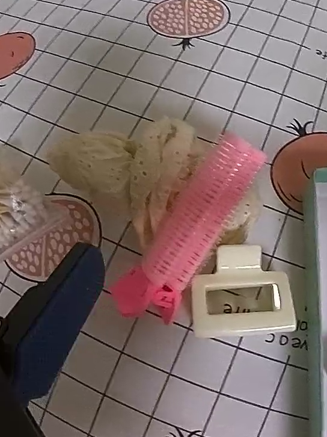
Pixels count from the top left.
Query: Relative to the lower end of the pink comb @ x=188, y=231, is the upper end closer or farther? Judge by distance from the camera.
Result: Closer.
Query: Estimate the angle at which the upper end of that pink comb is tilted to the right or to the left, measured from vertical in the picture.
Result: To the right by 33 deg.
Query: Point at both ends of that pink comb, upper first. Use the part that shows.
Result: x=247, y=141 and x=131, y=320
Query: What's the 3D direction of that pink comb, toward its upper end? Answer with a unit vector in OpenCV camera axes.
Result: (0.52, -0.82, -0.26)
